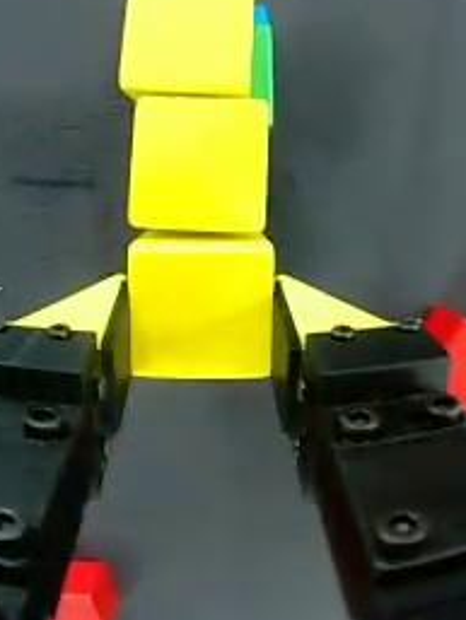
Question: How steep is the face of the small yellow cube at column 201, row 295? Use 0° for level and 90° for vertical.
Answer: 3°.

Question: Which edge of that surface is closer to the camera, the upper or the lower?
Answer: The upper edge.

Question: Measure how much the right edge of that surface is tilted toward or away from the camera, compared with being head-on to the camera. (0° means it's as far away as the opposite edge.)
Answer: 4° toward the camera.

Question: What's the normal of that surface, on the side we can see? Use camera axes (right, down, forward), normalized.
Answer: (0.00, 0.25, -0.97)

